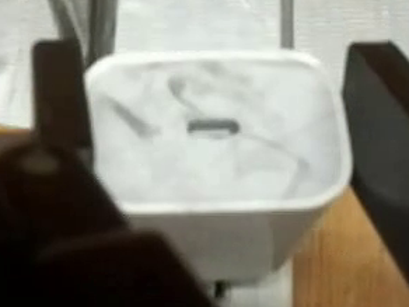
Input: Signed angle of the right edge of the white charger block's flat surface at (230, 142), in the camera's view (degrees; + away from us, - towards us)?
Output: 4
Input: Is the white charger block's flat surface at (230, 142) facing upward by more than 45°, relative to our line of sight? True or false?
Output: false
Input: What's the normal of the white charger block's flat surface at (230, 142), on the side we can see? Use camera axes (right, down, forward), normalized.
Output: [0.05, -0.36, -0.93]
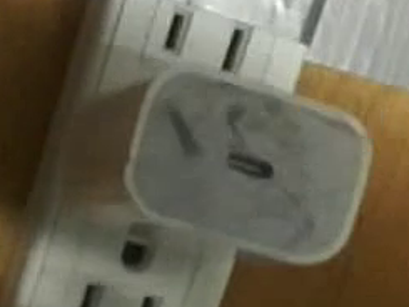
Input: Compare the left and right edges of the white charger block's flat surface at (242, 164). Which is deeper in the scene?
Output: right
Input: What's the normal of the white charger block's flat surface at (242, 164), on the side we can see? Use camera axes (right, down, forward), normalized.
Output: [0.34, -0.04, -0.94]
